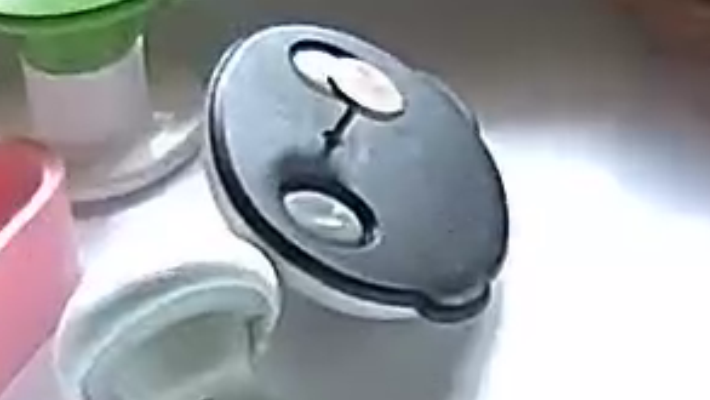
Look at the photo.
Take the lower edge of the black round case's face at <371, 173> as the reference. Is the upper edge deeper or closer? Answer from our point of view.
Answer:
deeper
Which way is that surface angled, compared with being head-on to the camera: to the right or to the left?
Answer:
to the right
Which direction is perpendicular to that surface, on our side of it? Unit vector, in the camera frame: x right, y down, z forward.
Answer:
[0.44, -0.65, -0.61]
